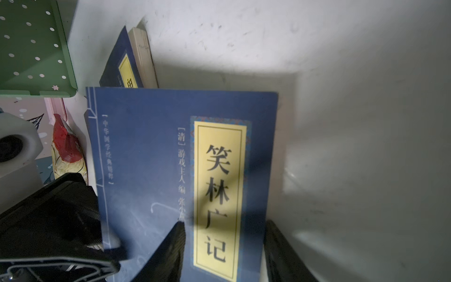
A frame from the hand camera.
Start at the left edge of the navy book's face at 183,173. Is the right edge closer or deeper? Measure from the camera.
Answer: closer
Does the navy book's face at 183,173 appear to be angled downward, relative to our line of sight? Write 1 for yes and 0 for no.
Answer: 1
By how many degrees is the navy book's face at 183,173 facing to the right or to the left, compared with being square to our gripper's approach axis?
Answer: to the left by 22 deg
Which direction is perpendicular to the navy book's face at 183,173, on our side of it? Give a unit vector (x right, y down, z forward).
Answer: [-0.35, 0.18, -0.92]
